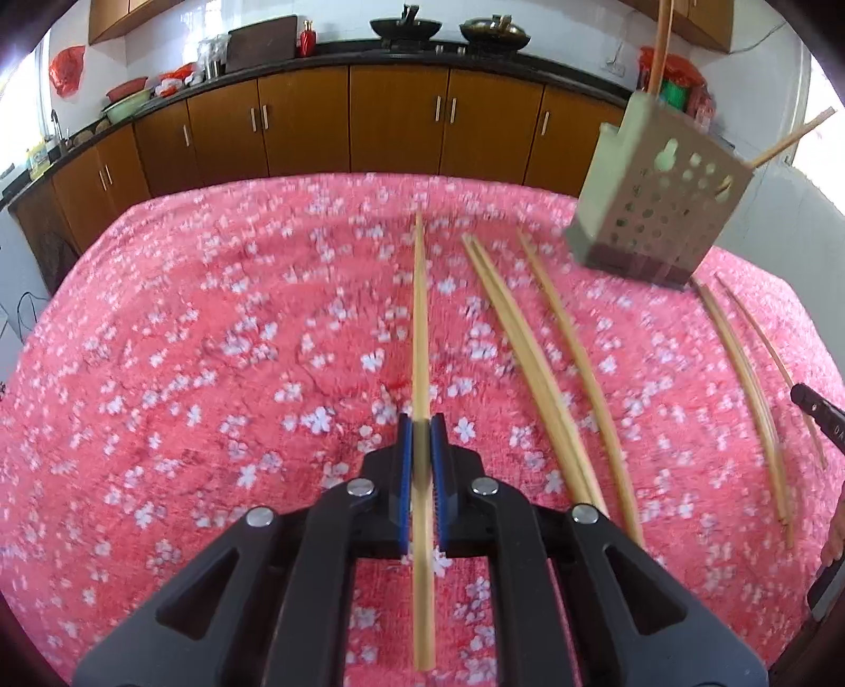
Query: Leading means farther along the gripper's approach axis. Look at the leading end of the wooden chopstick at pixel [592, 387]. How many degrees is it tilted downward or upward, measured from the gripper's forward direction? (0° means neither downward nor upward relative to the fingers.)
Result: upward by 36°
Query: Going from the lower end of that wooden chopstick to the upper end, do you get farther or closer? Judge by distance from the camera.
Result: farther
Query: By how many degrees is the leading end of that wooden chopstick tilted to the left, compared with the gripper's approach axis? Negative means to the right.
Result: 6
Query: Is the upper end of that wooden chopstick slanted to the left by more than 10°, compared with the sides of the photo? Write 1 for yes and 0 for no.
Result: 1
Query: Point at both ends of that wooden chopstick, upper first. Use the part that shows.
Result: [518, 232] and [638, 549]
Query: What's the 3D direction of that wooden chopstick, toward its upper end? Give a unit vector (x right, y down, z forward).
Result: [-0.09, -0.78, 0.62]
